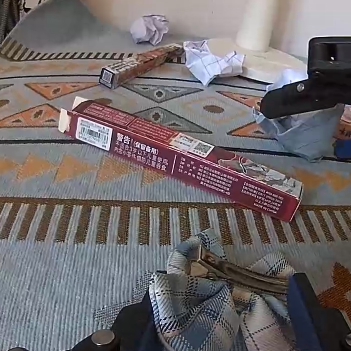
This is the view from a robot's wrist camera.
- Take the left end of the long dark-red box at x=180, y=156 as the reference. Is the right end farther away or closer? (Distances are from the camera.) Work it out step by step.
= Ends: right x=298, y=205; left x=61, y=109
Axis, left to right (right, down, forward): x=0.88, y=0.37, z=-0.30
Result: Closer
